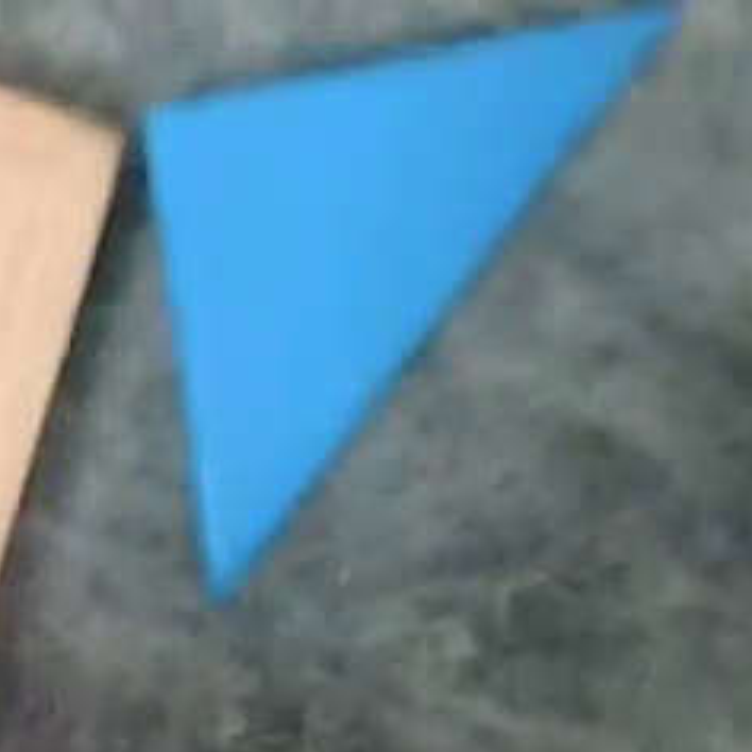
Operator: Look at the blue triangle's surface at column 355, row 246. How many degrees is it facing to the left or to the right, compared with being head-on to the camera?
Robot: to the right by 7 degrees
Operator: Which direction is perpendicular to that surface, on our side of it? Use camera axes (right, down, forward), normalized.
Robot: x=0.15, y=0.01, z=-0.99
